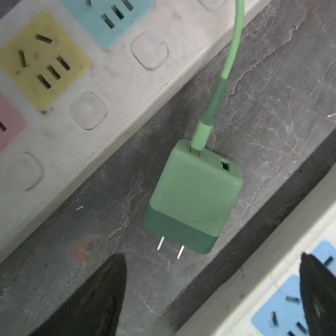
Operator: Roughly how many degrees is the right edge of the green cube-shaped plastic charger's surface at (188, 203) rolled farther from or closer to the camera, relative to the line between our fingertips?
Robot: 0°
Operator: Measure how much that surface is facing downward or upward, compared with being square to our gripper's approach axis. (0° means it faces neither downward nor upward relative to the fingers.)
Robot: 19° up
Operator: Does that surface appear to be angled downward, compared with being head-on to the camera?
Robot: yes
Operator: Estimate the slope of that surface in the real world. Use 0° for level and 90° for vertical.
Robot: 7°
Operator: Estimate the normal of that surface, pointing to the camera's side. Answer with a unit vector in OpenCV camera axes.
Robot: x=-0.17, y=0.28, z=-0.94
